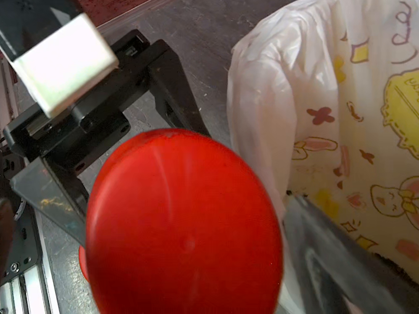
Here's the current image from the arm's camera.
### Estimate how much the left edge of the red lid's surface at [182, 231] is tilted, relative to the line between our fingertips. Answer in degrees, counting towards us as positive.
2

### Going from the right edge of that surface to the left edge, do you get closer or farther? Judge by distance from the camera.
closer

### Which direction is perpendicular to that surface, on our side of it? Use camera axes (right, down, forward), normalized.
x=0.23, y=0.05, z=-0.97

